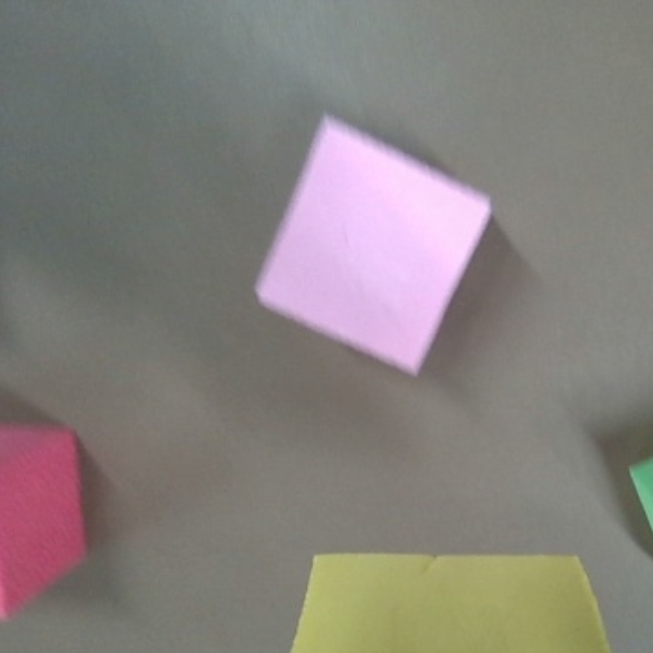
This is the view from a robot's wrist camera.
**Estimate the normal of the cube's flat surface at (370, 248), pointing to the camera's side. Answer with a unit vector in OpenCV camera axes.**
x=-0.20, y=0.12, z=-0.97

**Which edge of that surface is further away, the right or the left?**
left

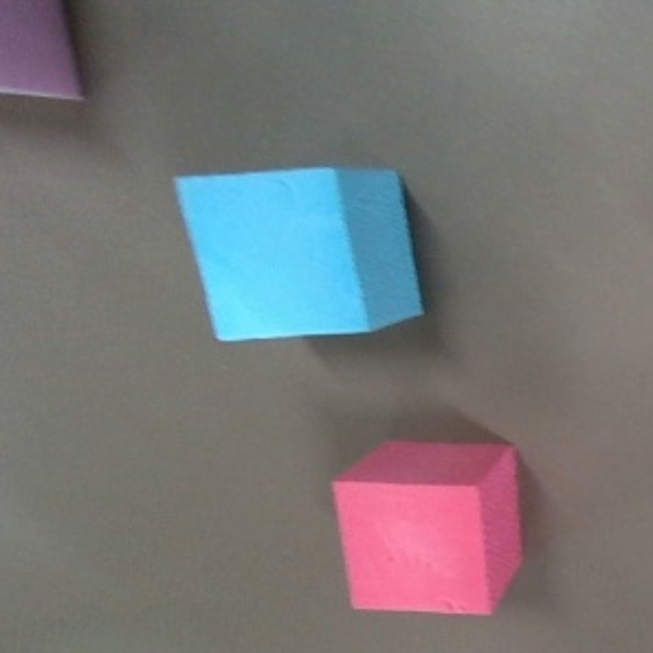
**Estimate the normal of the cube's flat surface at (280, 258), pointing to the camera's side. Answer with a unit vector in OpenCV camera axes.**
x=-0.42, y=0.16, z=-0.90

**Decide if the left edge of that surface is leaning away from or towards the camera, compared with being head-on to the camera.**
away

